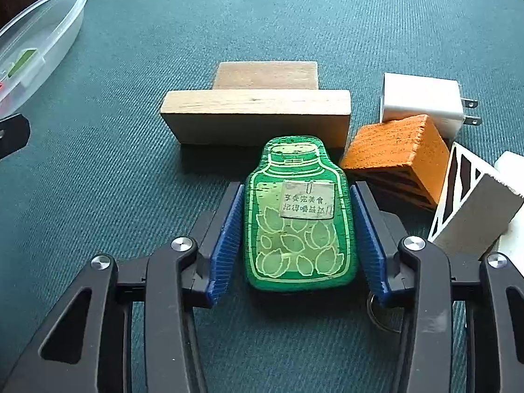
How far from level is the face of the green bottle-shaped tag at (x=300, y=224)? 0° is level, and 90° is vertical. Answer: 3 degrees
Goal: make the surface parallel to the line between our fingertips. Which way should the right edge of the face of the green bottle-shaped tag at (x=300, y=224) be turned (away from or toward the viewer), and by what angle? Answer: turn it away from the viewer by 1 degree
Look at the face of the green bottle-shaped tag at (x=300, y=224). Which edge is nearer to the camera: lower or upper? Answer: lower
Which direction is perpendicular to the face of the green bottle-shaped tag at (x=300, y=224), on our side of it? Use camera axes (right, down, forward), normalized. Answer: (-0.14, -0.33, -0.93)
